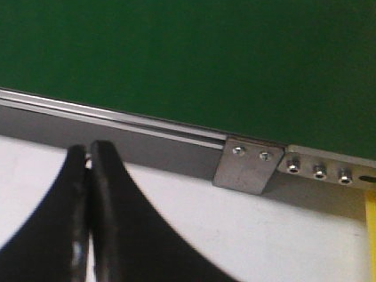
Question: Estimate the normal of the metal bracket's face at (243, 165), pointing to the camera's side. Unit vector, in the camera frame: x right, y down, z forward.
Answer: [-0.14, 0.85, -0.51]

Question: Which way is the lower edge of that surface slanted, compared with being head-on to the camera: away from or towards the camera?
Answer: Away

